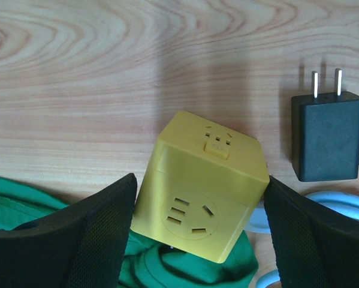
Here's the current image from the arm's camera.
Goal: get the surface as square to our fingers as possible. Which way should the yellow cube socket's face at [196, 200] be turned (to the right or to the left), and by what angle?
turn it 4 degrees to the right
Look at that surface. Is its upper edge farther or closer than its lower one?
closer
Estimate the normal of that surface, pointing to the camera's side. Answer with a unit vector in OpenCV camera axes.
(-0.16, 0.32, -0.93)
